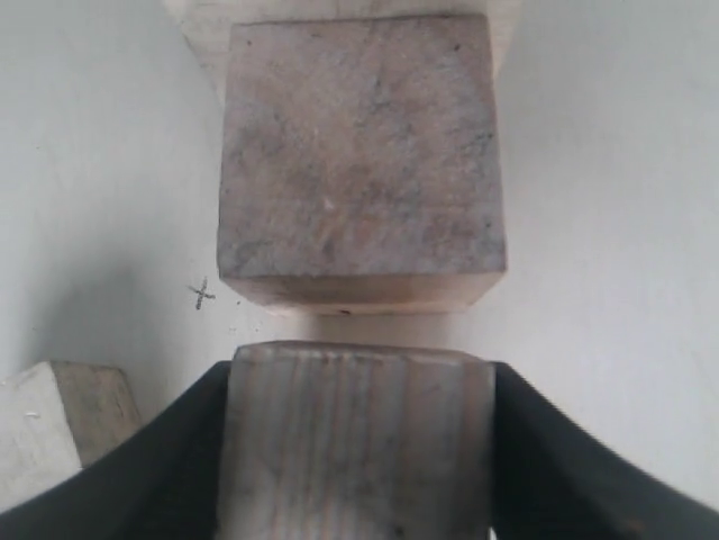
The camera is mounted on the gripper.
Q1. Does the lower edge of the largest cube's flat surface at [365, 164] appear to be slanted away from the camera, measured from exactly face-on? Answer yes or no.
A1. no

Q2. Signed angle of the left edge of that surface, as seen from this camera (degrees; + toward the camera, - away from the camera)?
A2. -3

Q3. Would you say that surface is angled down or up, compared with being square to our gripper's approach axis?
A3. up

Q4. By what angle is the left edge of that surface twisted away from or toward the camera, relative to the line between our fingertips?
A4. 5 degrees away

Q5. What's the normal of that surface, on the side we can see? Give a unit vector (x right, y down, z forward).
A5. x=-0.05, y=-0.22, z=-0.97

